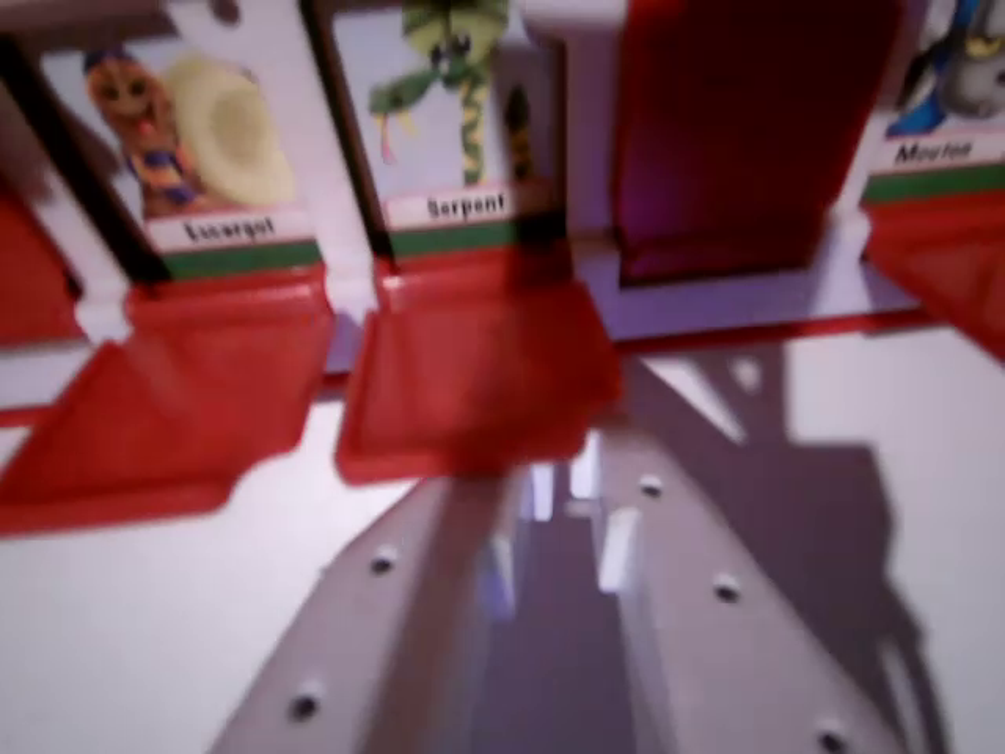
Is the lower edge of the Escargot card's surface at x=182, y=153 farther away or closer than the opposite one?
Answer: Farther away
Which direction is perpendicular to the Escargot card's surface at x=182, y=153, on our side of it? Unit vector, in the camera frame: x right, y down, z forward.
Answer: [0.01, 0.71, -0.70]
